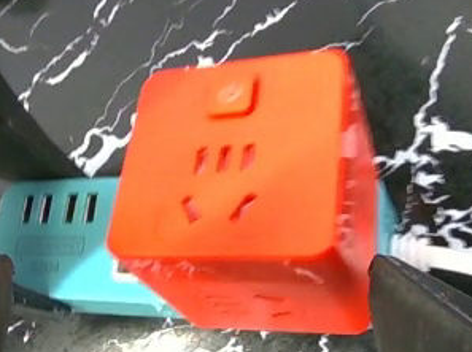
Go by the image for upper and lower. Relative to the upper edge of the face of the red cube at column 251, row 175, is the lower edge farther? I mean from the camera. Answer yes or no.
No.
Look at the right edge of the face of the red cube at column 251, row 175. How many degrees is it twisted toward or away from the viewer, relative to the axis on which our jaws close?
Toward by 23°.
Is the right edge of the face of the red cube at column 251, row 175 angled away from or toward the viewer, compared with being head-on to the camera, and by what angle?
Toward by 20°.
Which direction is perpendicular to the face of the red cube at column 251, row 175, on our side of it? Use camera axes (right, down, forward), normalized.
[-0.35, -0.35, -0.87]
